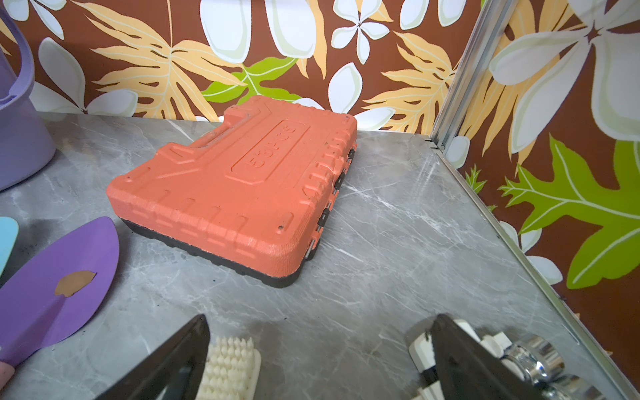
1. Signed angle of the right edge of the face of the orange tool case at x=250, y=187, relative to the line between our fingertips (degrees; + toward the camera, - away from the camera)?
-4
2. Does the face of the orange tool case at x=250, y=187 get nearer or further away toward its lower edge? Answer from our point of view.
nearer
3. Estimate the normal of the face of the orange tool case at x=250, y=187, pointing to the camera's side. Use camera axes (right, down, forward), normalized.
x=0.08, y=-0.74, z=-0.67
